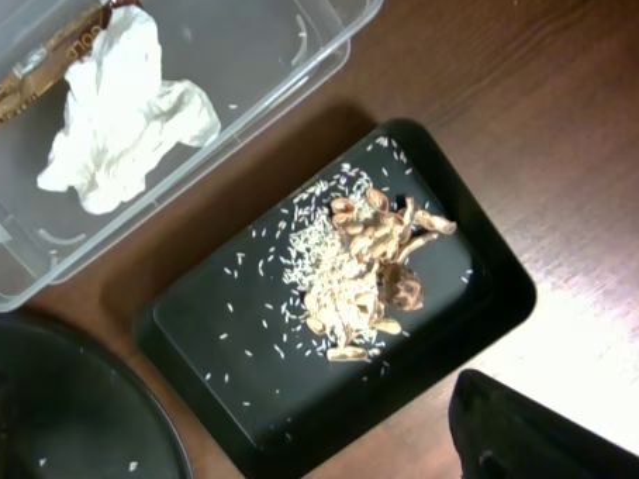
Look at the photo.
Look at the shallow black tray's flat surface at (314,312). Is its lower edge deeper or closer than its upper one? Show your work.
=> Normal (right, down, forward): (0.15, 0.12, -0.98)
Result: deeper
